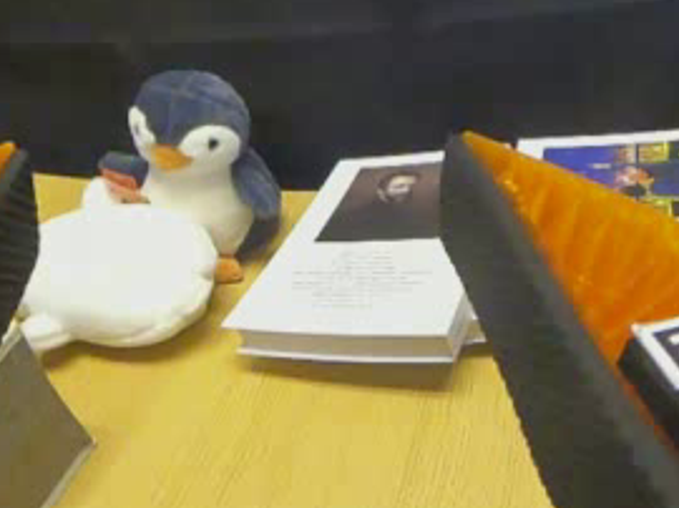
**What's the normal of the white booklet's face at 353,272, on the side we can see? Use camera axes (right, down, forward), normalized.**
(-0.26, -0.76, -0.60)

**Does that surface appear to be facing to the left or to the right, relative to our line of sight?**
To the left.

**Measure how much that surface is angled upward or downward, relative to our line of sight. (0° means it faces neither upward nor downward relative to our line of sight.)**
50° upward.

